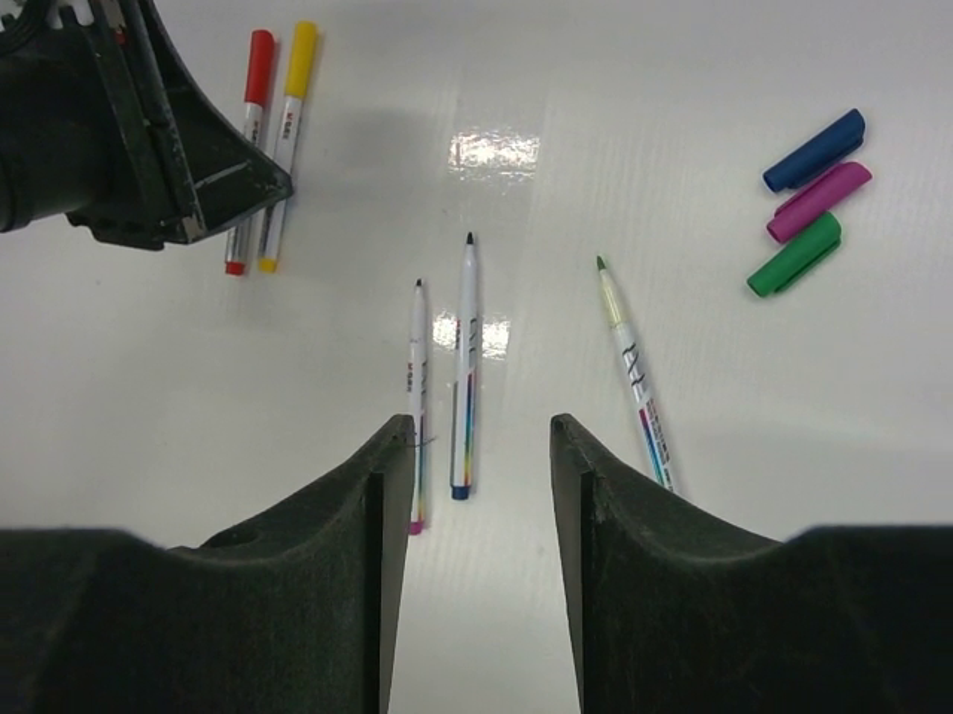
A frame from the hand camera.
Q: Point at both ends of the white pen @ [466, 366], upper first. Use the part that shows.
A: [473, 234] and [460, 499]
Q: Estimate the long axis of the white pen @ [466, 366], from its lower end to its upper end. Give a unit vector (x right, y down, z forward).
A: [0.05, -1.00, 0.04]
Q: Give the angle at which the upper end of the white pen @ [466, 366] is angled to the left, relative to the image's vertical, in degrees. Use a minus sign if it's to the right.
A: -3
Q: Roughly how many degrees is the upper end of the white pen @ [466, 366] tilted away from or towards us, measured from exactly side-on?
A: Away by 1 degree.
